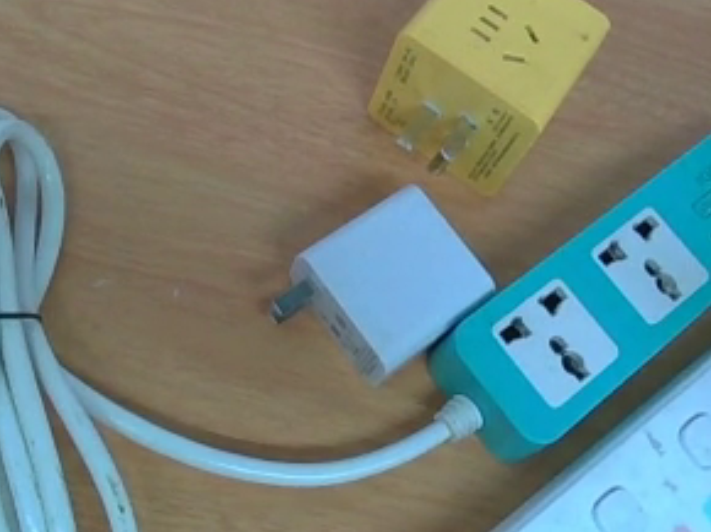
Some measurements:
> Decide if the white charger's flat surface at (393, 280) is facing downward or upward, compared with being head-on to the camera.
up
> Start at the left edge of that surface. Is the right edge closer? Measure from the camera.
no
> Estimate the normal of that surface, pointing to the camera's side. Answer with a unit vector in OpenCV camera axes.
x=0.18, y=-0.36, z=-0.92
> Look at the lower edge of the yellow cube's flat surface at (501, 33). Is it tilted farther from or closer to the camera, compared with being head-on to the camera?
closer
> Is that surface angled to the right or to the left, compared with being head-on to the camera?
right
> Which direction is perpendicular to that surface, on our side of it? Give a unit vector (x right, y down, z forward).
x=0.19, y=-0.36, z=-0.91
